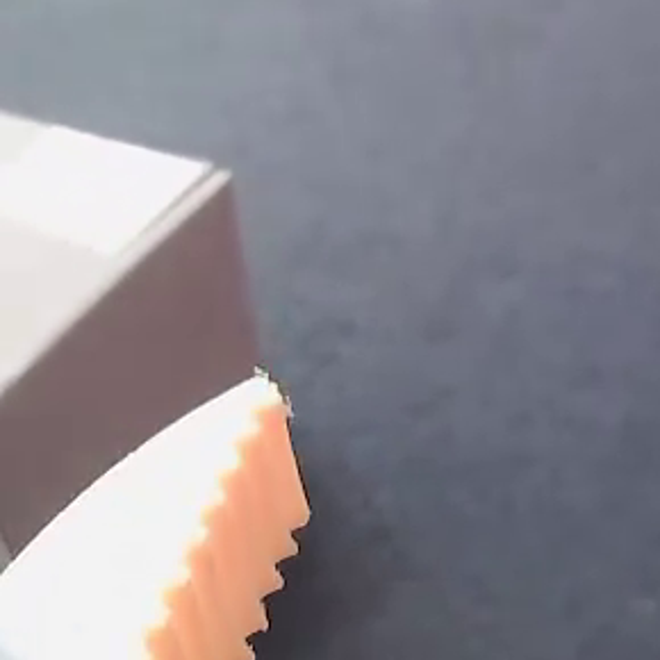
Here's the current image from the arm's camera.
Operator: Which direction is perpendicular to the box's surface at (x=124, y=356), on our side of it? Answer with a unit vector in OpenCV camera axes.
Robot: [0.87, 0.23, -0.43]
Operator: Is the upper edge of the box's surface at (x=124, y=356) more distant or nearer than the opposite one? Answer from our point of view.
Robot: Nearer
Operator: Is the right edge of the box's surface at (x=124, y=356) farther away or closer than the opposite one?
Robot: Farther away
